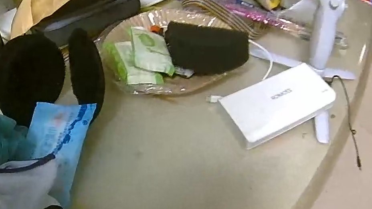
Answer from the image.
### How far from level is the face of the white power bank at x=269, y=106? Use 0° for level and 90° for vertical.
9°

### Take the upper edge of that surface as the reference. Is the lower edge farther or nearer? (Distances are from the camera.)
nearer

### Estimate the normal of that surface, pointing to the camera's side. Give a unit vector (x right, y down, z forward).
x=-0.08, y=-0.67, z=-0.73

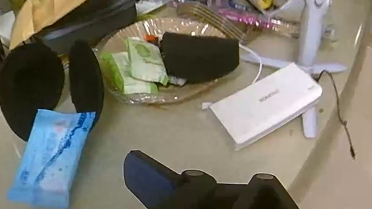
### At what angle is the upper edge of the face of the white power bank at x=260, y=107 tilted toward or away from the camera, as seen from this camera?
away by 43°

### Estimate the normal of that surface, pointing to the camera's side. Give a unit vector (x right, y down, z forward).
x=-0.08, y=-0.69, z=-0.72

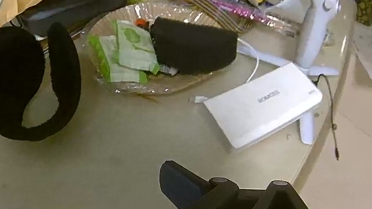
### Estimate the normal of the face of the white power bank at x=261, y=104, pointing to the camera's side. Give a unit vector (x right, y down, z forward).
x=0.00, y=-0.62, z=-0.79

